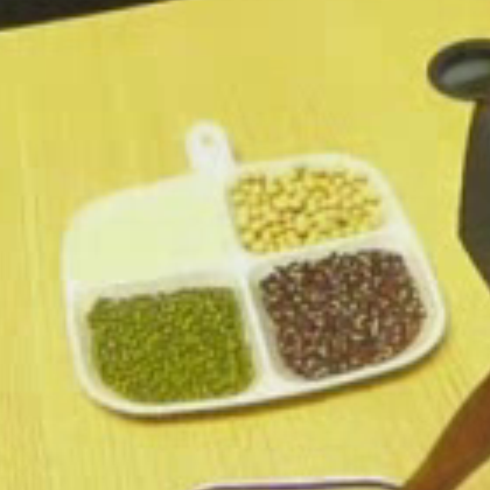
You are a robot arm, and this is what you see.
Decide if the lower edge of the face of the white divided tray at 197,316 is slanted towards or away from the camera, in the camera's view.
towards
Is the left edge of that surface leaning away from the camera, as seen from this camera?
yes
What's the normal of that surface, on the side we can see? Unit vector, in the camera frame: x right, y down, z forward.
x=-0.19, y=-0.58, z=-0.79
